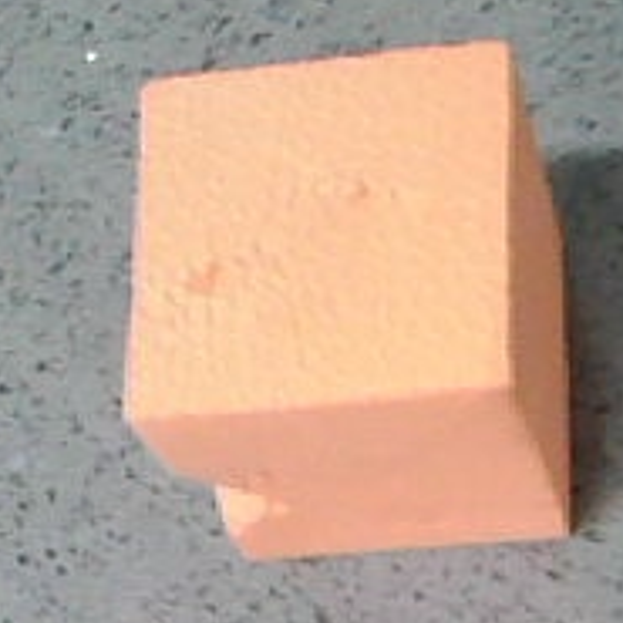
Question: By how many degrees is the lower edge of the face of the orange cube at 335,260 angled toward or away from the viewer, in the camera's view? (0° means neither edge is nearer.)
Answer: Toward by 32°

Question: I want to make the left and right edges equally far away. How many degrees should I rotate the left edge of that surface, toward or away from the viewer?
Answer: Turn it toward the viewer by 17°

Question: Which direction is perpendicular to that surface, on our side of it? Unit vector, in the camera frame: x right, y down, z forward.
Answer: x=-0.26, y=-0.49, z=-0.83

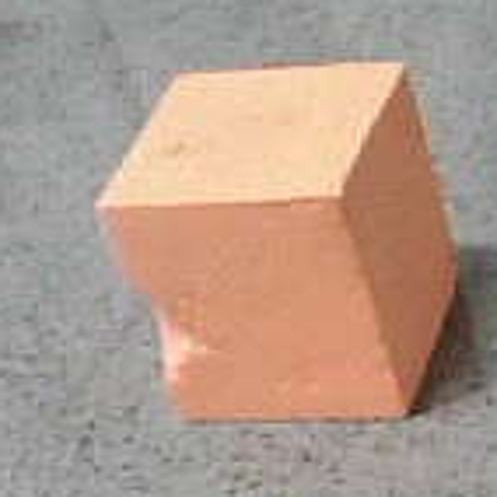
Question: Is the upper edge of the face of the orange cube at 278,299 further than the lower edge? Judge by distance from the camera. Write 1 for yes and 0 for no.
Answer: 0

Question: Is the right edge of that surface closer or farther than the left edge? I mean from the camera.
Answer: Closer

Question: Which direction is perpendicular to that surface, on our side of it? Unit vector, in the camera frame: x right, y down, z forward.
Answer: x=-0.30, y=0.57, z=-0.77

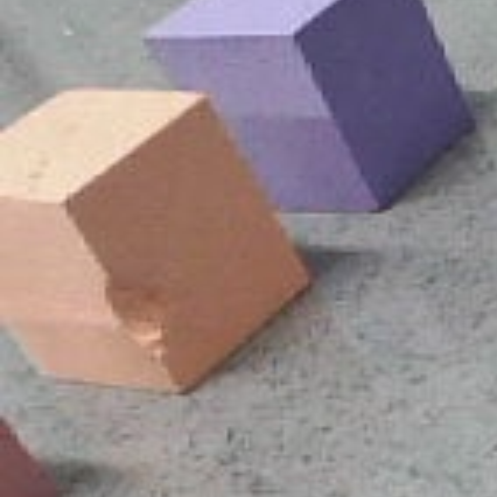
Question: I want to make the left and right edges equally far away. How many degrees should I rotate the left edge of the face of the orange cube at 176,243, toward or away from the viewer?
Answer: Turn it away from the viewer by 38°

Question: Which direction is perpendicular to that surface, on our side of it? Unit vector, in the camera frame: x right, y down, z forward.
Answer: x=0.64, y=0.07, z=-0.77

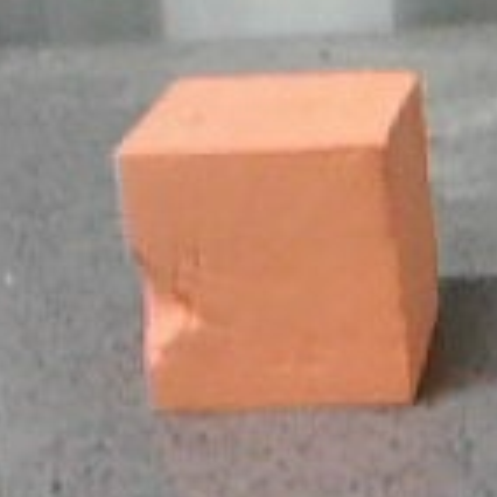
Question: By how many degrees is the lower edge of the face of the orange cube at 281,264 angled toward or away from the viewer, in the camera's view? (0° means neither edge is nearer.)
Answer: Away by 22°

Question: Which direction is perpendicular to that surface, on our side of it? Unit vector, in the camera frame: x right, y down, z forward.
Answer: x=-0.19, y=0.36, z=-0.91

